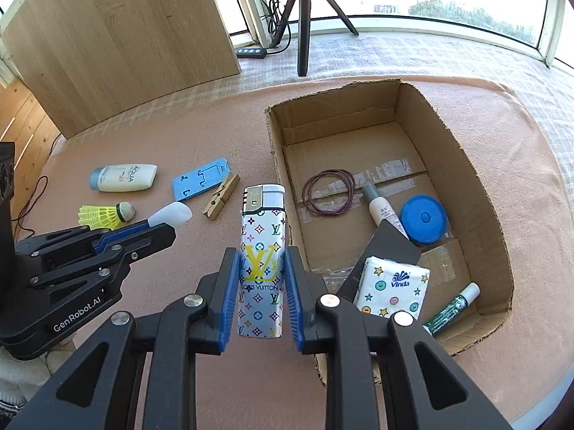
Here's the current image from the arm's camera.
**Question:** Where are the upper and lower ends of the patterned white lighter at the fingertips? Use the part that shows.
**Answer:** (266, 184) and (255, 337)

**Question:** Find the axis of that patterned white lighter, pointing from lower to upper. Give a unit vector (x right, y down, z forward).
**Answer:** [0.04, -0.97, 0.22]

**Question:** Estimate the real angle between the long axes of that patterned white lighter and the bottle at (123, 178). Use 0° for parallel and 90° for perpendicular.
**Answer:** 89°

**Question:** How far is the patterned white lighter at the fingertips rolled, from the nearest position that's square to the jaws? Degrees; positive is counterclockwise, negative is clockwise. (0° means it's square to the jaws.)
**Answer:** -5

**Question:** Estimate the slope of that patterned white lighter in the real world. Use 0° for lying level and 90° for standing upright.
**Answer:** 10°

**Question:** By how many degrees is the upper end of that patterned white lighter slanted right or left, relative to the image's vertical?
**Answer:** right by 4°

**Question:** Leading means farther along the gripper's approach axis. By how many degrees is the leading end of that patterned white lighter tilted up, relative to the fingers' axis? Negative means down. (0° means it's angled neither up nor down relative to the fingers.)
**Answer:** 57

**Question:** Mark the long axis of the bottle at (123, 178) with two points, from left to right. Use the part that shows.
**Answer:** (89, 180) and (157, 176)

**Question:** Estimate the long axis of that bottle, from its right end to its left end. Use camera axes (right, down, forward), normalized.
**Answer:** [-1.00, 0.00, 0.09]

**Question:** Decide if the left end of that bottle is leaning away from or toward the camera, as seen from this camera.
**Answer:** away

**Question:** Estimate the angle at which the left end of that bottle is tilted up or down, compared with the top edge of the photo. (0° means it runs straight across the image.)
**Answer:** down by 4°

